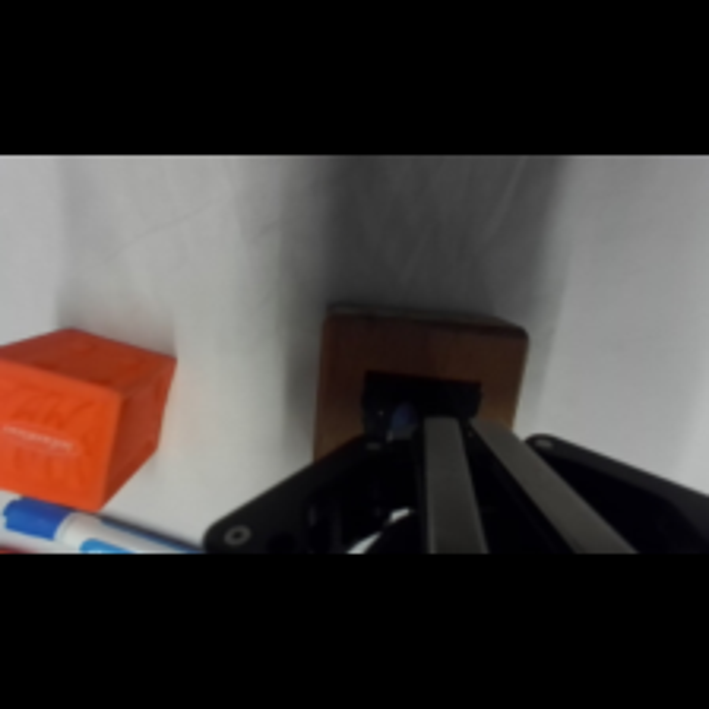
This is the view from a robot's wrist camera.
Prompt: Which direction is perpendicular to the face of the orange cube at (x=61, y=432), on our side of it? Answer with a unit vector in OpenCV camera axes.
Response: [0.05, 0.20, -0.98]

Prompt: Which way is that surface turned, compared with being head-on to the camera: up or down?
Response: Down

